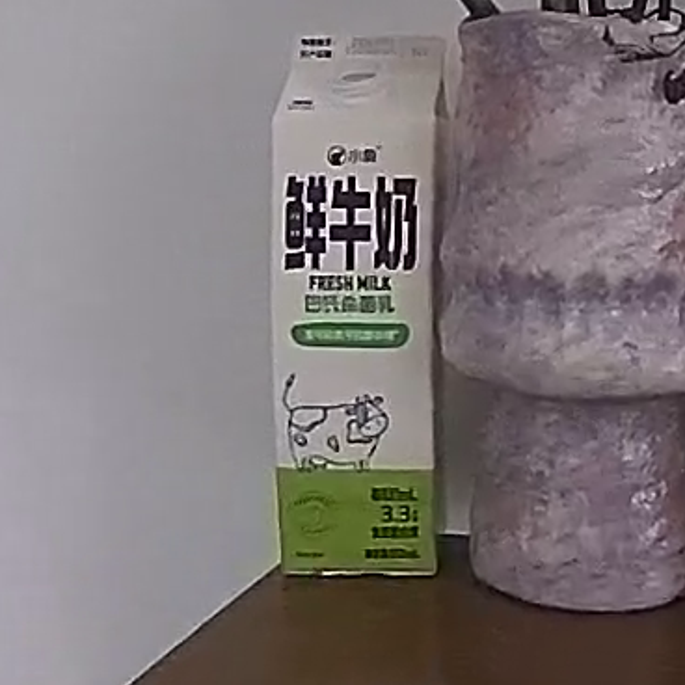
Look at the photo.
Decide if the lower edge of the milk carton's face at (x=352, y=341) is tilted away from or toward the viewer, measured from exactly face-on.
Away.
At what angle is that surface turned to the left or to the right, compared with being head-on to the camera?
Left by 9°.
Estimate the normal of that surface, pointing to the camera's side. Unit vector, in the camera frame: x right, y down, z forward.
x=-0.16, y=0.16, z=-0.97
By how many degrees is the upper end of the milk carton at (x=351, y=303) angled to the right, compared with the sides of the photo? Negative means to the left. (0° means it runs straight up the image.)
2
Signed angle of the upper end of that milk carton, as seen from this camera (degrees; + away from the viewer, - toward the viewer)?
-8
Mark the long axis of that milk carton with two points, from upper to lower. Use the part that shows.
(x=368, y=33) and (x=349, y=573)
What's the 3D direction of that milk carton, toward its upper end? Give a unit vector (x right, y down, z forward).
x=0.02, y=-0.99, z=-0.16
